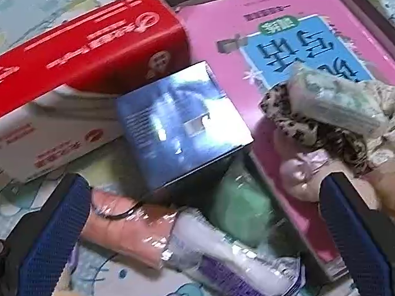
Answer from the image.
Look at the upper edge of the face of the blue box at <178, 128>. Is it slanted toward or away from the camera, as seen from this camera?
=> Away from the camera.
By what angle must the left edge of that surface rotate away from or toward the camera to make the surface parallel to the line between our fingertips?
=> Turn it away from the camera by 2 degrees.
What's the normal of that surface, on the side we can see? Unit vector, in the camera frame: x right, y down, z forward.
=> x=0.02, y=-0.35, z=-0.94
